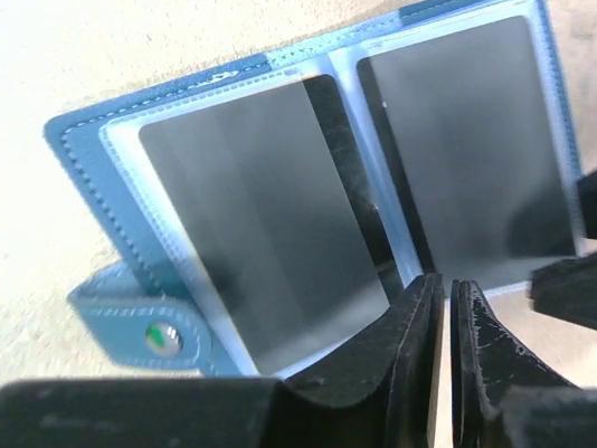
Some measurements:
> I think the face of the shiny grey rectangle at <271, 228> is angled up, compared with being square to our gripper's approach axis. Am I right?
yep
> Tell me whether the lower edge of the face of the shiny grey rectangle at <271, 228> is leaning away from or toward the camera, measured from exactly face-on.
away
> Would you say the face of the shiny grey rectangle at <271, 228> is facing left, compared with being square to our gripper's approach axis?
nope
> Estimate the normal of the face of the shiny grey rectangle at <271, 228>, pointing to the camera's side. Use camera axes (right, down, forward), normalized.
x=0.13, y=0.23, z=-0.97
